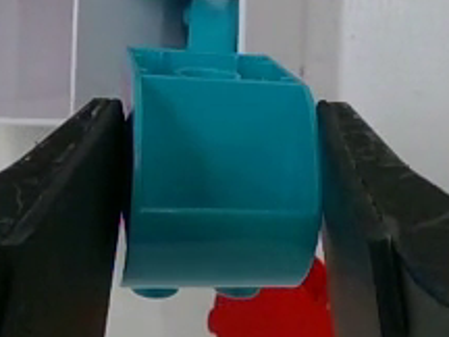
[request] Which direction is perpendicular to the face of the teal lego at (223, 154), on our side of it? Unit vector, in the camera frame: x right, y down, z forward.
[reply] [0.18, -0.32, -0.93]
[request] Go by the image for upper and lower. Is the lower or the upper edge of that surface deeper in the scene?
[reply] the upper edge
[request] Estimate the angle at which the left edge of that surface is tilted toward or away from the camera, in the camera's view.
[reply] toward the camera by 11 degrees
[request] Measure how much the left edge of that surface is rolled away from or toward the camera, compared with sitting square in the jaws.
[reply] toward the camera by 12 degrees
